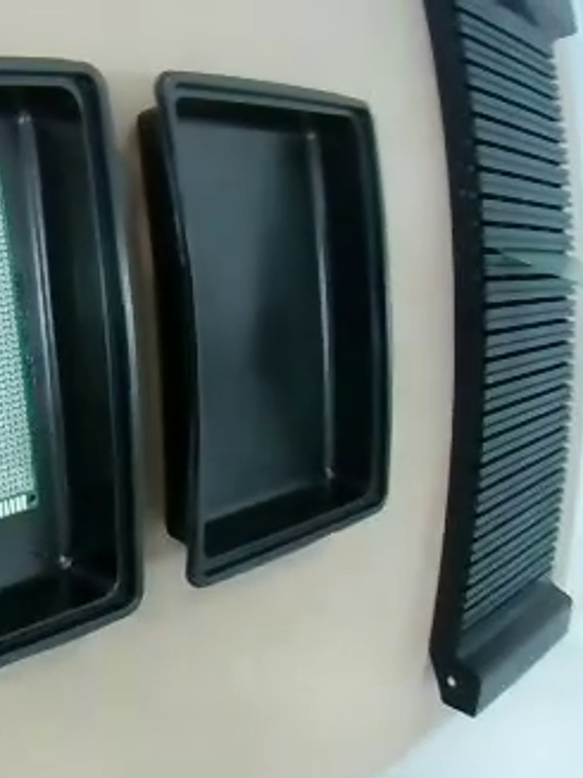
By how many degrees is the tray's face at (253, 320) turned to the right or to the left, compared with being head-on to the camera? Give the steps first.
Normal (right, down, forward): (0.78, 0.12, -0.61)
Result: To the right by 49 degrees.
